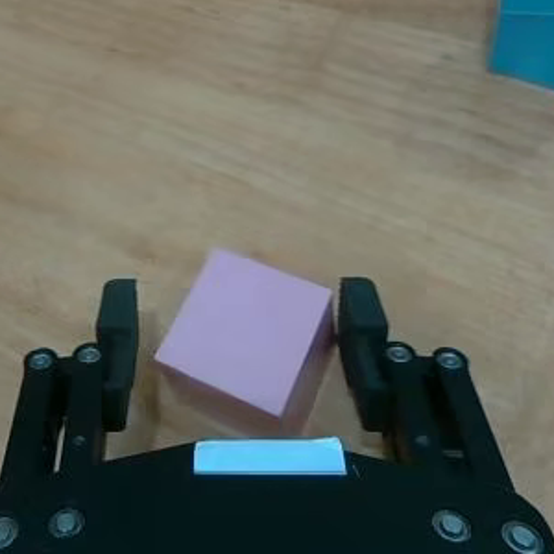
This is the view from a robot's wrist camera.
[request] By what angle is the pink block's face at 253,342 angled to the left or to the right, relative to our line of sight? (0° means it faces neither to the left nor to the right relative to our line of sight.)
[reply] 6° to the left
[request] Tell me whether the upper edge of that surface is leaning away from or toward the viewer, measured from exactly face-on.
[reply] away from the viewer
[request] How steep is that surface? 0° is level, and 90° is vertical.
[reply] 3°
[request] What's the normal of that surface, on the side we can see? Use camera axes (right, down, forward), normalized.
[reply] x=-0.07, y=-0.48, z=-0.88
